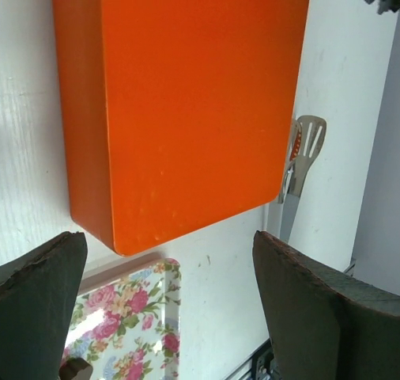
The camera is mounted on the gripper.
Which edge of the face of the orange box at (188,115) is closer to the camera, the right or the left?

left

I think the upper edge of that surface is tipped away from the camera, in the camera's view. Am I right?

no

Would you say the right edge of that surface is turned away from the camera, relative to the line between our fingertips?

yes

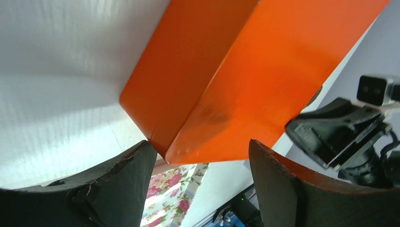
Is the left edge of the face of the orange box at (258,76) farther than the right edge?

no

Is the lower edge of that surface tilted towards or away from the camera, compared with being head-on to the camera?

away

